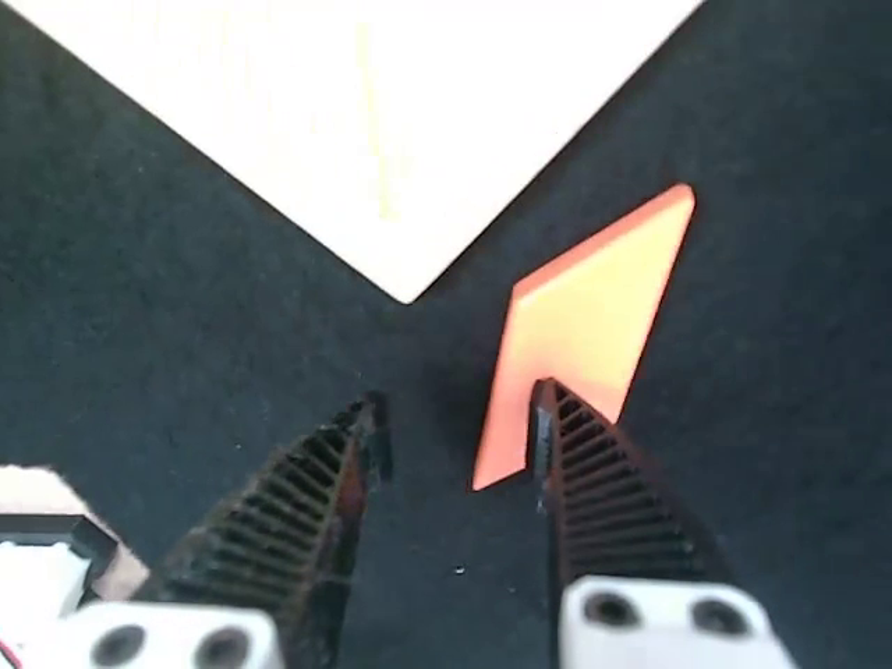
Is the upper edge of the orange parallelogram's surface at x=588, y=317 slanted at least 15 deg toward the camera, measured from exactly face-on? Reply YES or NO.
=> YES
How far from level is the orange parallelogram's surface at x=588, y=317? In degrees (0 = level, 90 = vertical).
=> 2 deg
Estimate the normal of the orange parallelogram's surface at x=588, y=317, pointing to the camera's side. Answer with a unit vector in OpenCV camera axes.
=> (-0.06, 0.48, -0.88)
